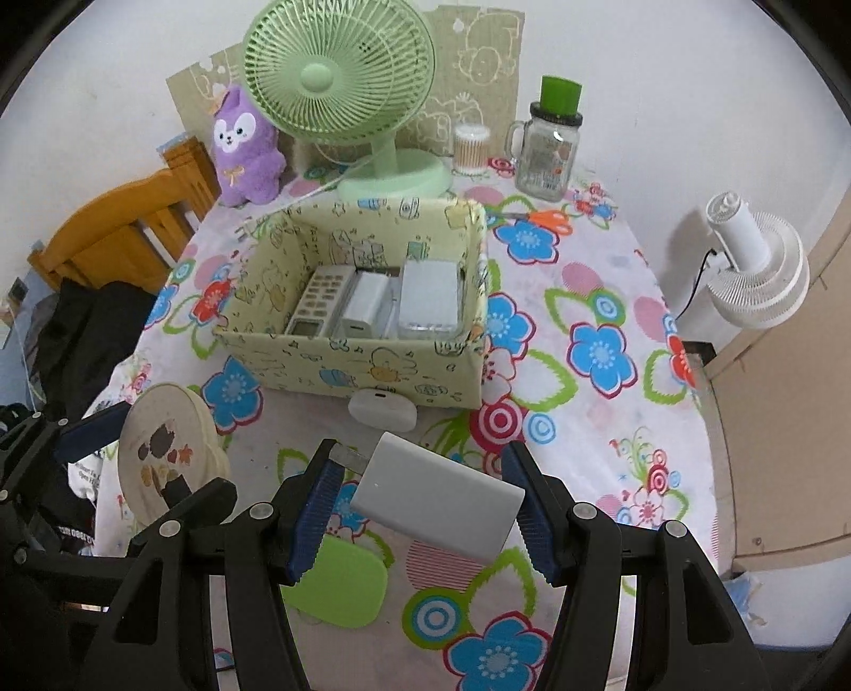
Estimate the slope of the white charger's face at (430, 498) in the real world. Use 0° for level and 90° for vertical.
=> 6°.
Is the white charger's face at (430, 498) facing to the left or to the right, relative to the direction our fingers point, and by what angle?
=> 1° to the left.
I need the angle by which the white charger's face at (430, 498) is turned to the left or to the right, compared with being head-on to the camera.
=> 1° to the right.
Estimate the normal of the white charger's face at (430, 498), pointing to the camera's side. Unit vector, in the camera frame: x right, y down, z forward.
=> (0.00, -0.43, -0.90)
